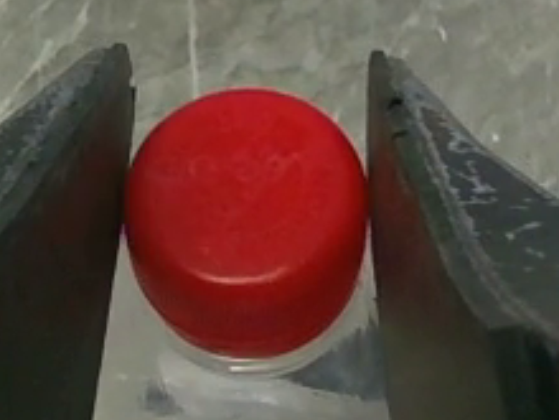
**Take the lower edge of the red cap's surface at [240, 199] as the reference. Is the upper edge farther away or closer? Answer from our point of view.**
Farther away.

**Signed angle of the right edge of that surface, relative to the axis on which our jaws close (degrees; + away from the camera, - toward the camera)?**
2

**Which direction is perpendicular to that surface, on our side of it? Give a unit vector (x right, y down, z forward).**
[0.02, -0.38, -0.93]

